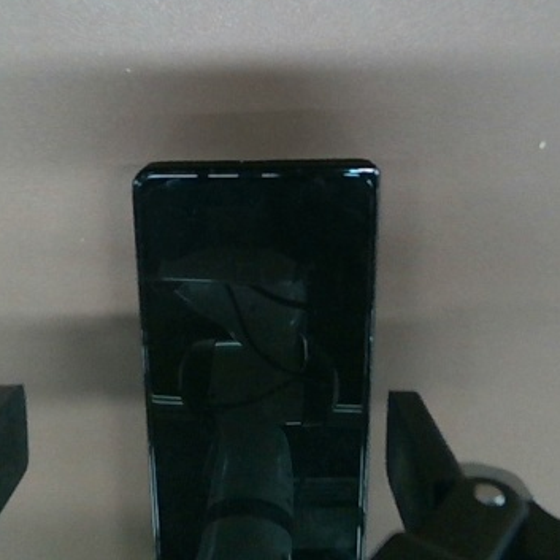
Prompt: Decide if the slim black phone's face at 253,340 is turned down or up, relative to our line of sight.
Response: down

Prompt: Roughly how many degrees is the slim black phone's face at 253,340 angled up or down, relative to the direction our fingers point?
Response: 6° down

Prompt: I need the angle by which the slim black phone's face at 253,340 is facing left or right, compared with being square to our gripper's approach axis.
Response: 1° left

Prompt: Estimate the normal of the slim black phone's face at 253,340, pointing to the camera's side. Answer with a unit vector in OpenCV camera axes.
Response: [0.03, 0.37, -0.93]

